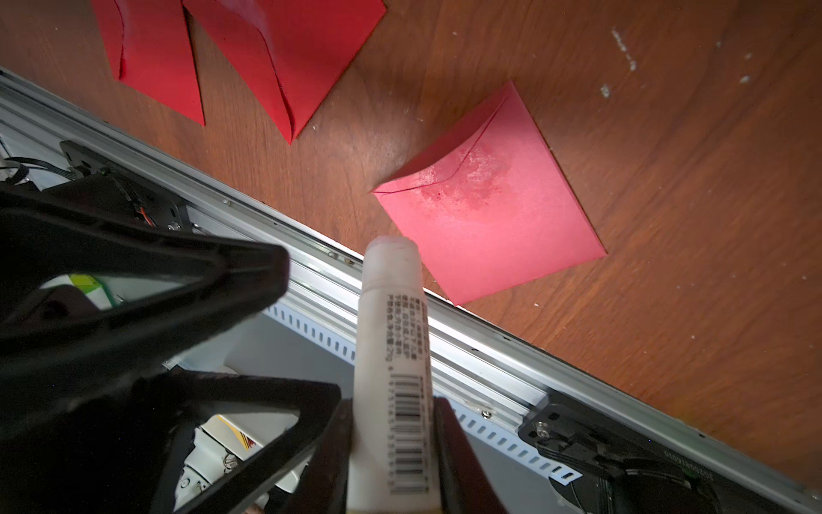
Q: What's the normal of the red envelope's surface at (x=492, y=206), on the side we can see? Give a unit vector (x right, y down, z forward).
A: x=-0.36, y=0.55, z=-0.76
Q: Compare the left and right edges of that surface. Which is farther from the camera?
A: left
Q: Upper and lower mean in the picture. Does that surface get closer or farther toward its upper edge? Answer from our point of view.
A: closer
